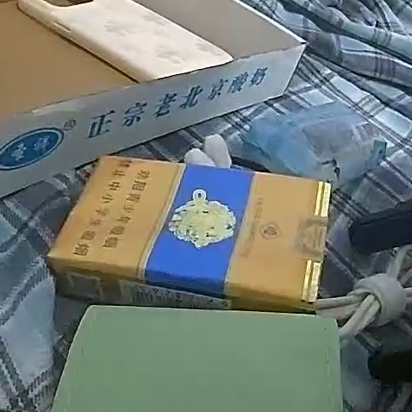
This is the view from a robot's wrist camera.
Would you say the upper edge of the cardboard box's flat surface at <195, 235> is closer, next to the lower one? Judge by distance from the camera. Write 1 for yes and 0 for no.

0

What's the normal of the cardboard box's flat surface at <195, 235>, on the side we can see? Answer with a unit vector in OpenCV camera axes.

x=-0.03, y=-0.67, z=-0.75

